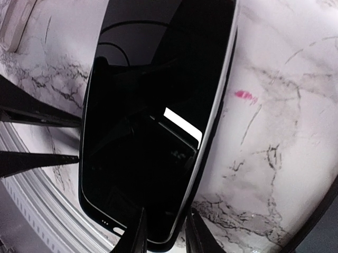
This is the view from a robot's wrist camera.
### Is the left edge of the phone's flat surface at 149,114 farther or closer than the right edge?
farther

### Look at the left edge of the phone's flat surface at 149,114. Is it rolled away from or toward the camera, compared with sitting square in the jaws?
away from the camera

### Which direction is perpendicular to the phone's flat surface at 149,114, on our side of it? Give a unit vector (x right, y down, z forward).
[-0.33, 0.14, -0.93]

